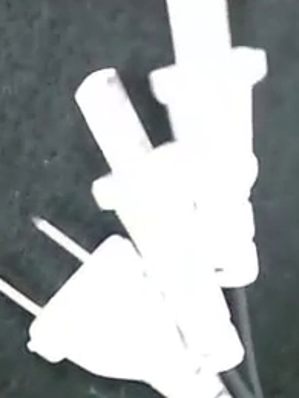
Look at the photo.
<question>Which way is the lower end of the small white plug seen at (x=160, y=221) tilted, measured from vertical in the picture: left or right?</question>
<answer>Right</answer>
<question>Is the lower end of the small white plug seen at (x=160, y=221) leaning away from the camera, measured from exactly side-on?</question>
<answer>Yes</answer>
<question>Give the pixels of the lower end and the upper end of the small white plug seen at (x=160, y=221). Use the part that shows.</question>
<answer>(x=227, y=369) and (x=92, y=73)</answer>
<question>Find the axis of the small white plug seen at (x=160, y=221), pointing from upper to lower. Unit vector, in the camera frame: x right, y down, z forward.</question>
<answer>x=0.40, y=0.86, z=0.30</answer>
